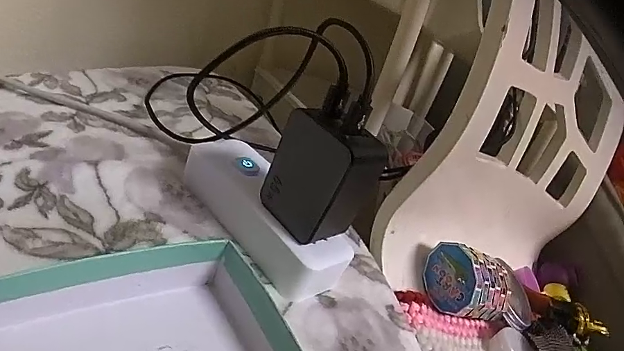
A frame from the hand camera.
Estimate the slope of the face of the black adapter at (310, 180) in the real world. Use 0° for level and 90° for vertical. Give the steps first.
Normal (right, down, forward): [-0.58, 0.15, -0.80]
Up: [0.41, -0.80, -0.44]
Result: 90°
